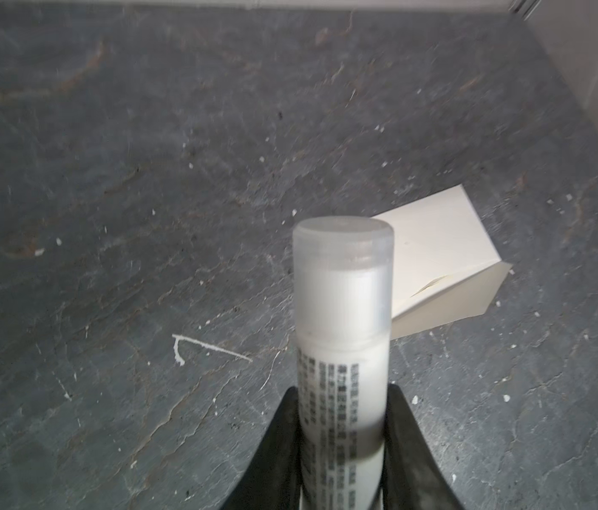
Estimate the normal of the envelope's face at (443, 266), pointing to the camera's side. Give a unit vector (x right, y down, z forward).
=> [0.14, -0.30, -0.94]
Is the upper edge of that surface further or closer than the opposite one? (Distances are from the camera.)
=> further
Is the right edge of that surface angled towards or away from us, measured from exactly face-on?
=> away from us
